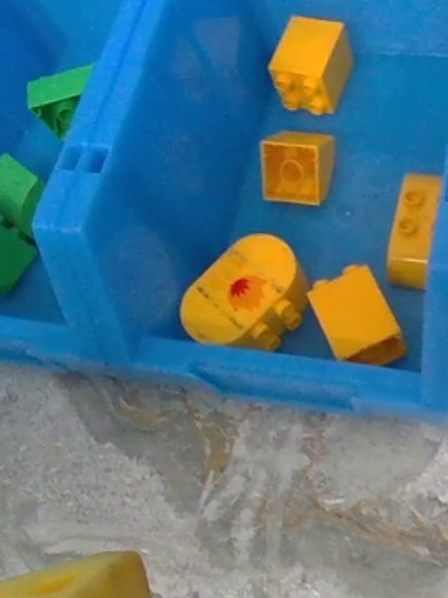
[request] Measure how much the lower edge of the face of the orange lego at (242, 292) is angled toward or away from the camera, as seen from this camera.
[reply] 23° toward the camera
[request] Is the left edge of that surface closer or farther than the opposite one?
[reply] Farther
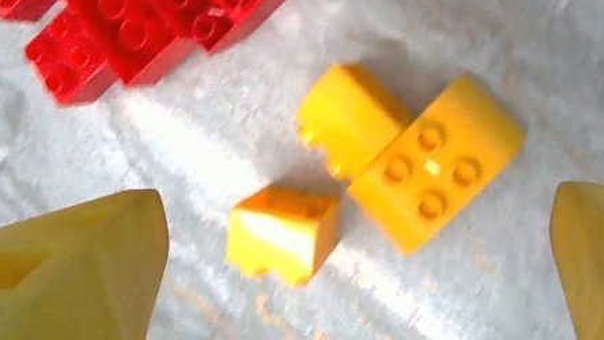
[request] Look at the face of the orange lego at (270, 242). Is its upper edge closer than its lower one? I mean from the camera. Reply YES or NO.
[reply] YES
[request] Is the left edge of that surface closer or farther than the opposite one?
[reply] Farther
